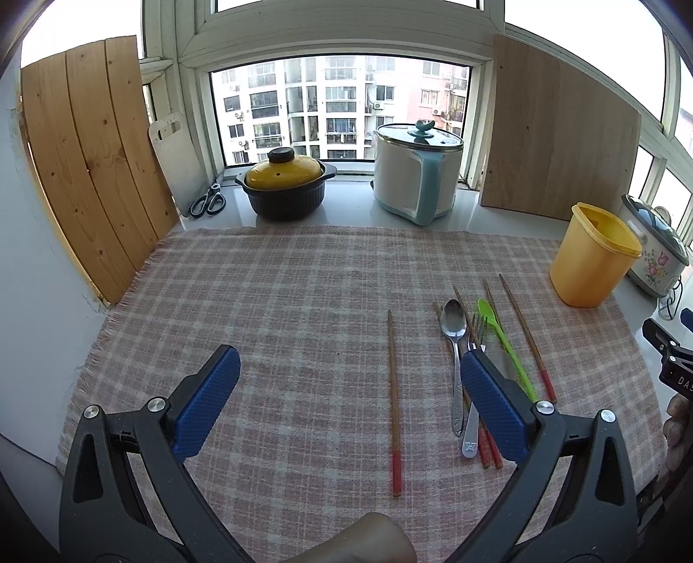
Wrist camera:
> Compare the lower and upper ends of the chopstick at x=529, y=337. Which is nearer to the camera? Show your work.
Ends: upper x=498, y=273; lower x=554, y=404
Axis, lower to upper (right, down, forward): (-0.03, -0.72, 0.69)
Result: the lower end
